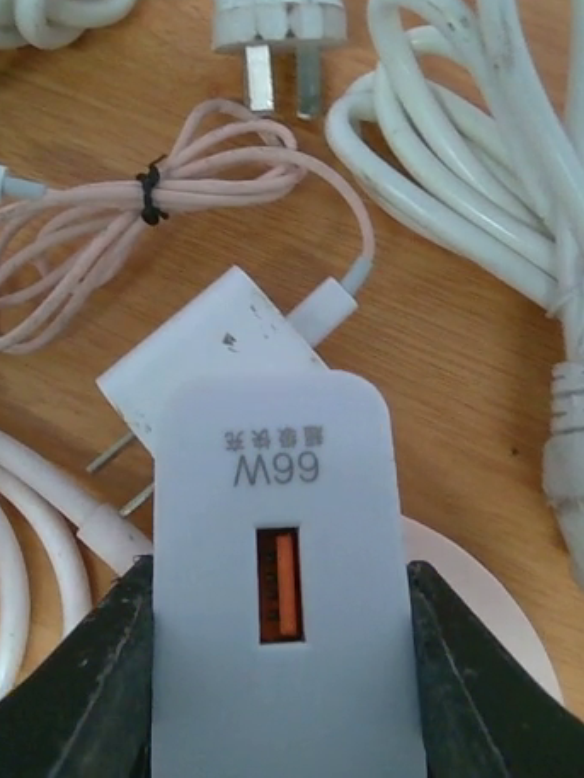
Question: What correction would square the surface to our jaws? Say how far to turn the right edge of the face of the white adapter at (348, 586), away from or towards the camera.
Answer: turn it towards the camera by 2 degrees

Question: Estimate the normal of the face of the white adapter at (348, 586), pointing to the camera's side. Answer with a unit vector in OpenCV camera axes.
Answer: x=0.03, y=-0.21, z=-0.98

